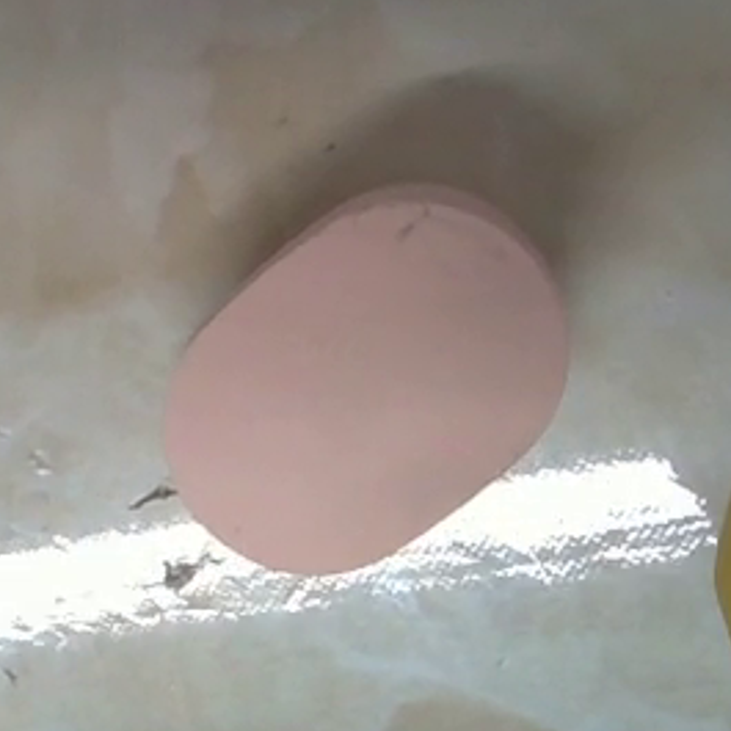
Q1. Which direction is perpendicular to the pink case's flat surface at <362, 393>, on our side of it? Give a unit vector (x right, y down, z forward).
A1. [-0.11, 0.33, -0.94]

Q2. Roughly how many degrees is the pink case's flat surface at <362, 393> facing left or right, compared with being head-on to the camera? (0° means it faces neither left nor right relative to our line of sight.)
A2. 7° left

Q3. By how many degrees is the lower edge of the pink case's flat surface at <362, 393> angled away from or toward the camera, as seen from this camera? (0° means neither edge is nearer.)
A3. 21° away from the camera

